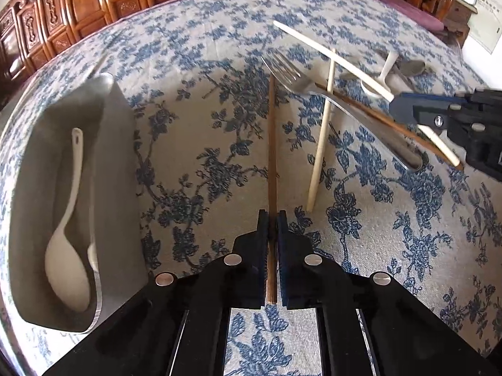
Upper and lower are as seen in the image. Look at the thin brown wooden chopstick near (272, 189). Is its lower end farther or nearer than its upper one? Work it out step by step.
Ends: lower (273, 304); upper (271, 75)
Axis, upper to lower (right, down, forward): (-0.05, 0.87, -0.50)
Result: nearer
